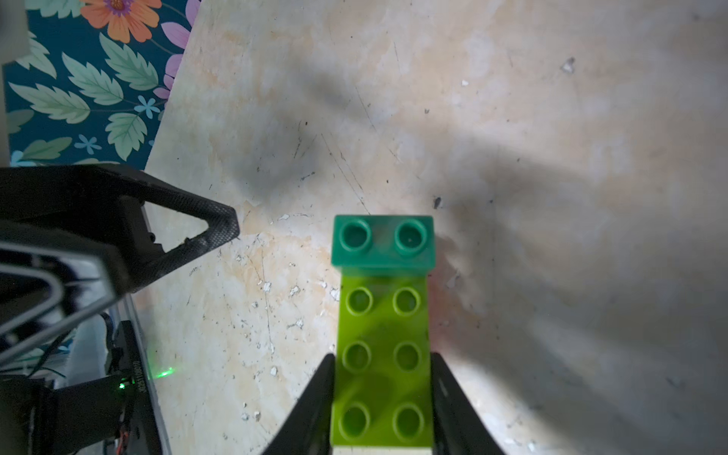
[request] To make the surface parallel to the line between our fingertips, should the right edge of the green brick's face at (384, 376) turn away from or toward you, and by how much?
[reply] Turn it 5° away from me
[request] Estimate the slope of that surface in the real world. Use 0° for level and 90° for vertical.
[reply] 30°
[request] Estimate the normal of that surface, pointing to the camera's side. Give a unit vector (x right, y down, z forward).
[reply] x=-0.13, y=-0.35, z=-0.93
